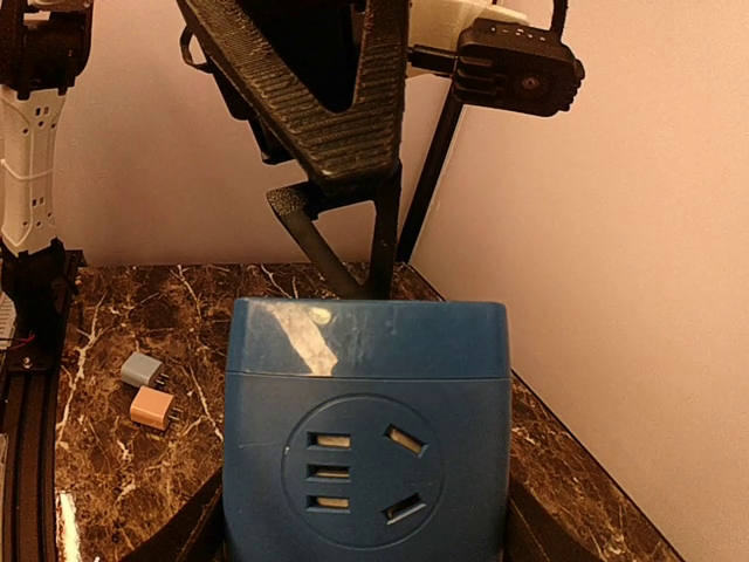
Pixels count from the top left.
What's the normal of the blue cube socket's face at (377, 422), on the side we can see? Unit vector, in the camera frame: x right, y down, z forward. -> x=0.01, y=-0.21, z=-0.98
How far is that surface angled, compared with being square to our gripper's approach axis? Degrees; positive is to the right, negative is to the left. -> -1
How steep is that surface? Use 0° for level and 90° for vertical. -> 50 deg
